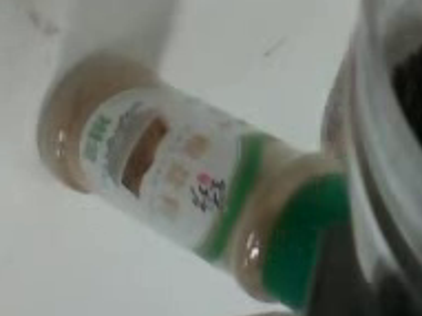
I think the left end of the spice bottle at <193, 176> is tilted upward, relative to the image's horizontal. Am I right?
Yes.
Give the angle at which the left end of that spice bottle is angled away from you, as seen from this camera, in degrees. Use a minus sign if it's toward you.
38
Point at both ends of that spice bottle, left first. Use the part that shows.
<52, 92> and <331, 258>
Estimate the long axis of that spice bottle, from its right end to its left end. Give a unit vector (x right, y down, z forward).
[-0.69, -0.40, 0.60]
